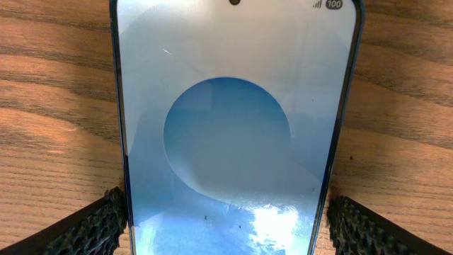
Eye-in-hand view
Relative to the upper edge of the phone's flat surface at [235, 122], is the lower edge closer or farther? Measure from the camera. Farther
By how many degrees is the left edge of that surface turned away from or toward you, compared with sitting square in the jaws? 1 deg away
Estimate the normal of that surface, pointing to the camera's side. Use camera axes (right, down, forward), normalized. [-0.02, 0.32, -0.95]
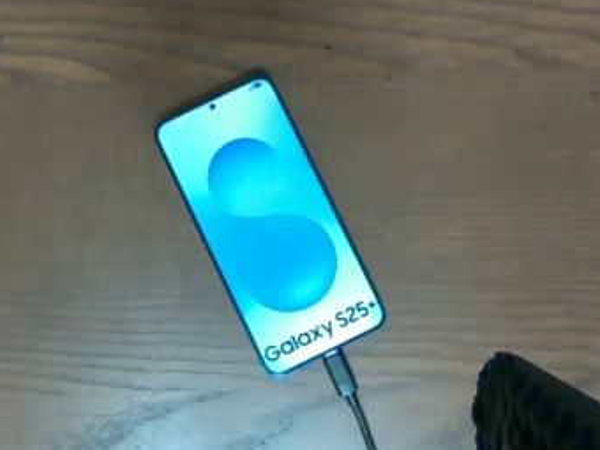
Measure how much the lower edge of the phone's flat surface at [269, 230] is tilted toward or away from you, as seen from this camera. 1 deg away
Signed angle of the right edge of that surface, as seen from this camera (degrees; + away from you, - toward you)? 3
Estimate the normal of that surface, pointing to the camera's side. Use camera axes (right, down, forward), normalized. [0.11, 0.01, -0.99]
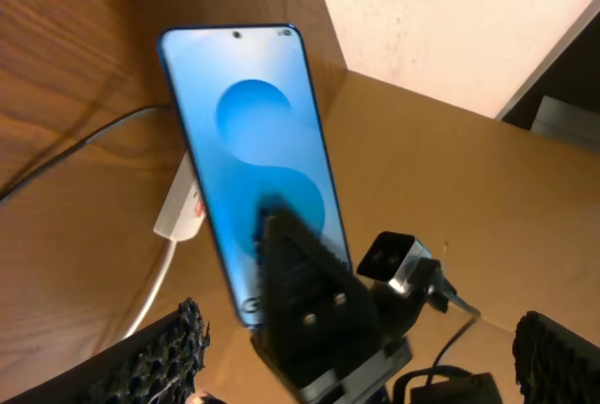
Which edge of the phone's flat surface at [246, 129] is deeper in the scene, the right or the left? Right
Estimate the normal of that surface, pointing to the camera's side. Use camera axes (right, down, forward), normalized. [0.31, 0.10, -0.95]
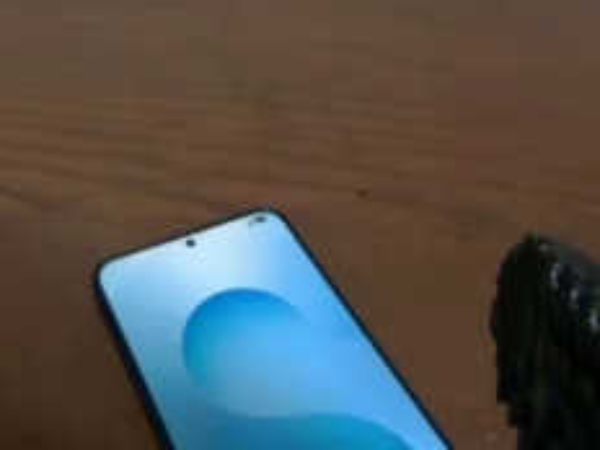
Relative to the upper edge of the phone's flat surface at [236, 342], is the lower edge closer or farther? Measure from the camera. Closer
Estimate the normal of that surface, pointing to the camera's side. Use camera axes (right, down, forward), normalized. [0.13, -0.67, -0.73]
